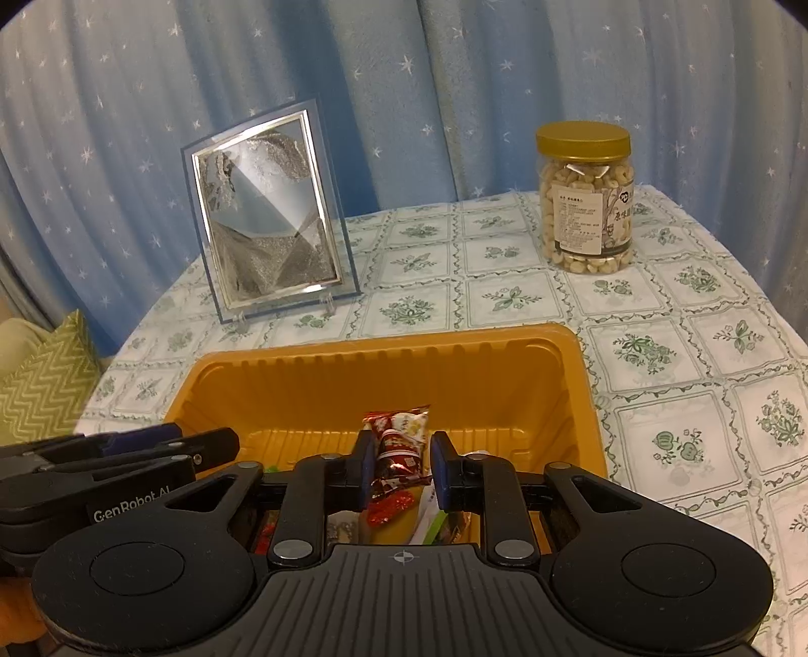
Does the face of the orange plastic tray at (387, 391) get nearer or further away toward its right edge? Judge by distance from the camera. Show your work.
Normal (right, down, forward): [-0.18, 0.48, -0.86]
Result: nearer
